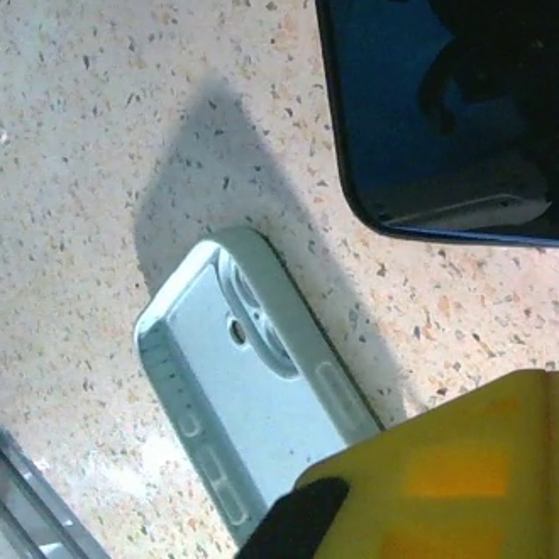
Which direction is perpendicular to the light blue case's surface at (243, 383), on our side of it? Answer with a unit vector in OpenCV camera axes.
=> x=-0.77, y=0.30, z=-0.57
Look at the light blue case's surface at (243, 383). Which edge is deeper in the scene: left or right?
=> The left edge
